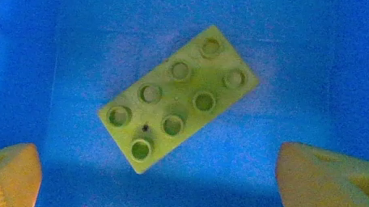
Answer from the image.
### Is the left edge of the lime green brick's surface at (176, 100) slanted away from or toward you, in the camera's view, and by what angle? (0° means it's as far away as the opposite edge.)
3 deg away

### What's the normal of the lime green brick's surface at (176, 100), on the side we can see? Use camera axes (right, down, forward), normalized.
x=-0.03, y=0.03, z=-1.00

